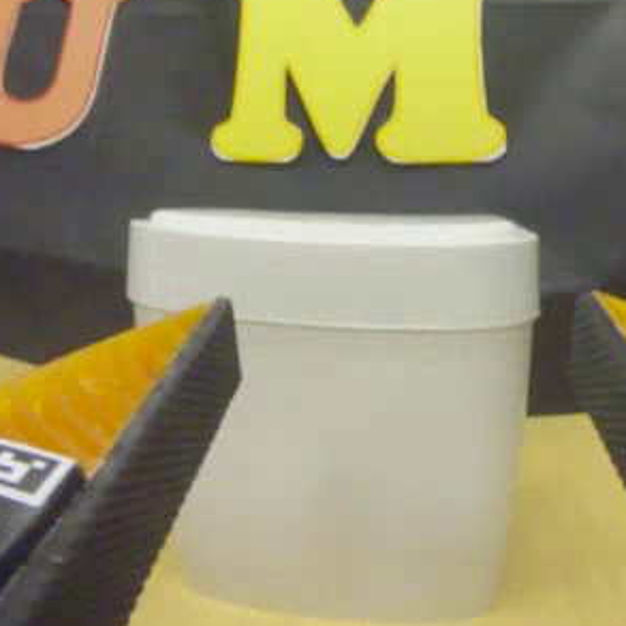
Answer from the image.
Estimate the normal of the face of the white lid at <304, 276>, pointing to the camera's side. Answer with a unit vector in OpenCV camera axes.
(-0.16, 0.21, -0.96)

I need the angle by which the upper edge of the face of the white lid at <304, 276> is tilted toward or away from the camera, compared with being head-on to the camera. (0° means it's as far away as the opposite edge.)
Toward by 9 degrees

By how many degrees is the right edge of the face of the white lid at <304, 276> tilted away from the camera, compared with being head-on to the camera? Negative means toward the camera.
-10

